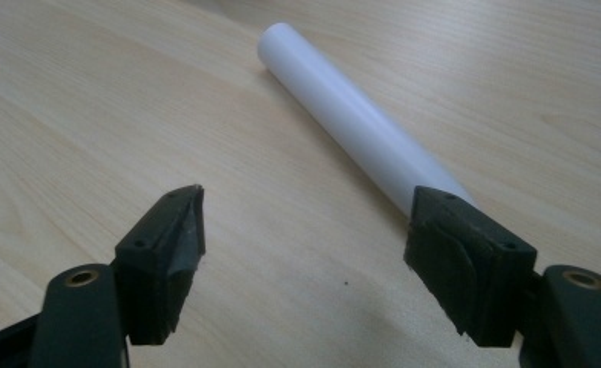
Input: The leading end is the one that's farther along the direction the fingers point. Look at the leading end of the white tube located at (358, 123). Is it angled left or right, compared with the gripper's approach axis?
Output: left
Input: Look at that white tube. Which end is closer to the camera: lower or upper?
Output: the lower end
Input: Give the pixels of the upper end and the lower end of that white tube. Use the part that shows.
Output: (266, 30) and (452, 219)
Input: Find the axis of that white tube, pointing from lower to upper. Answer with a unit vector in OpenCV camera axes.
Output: [-0.55, -0.73, 0.41]
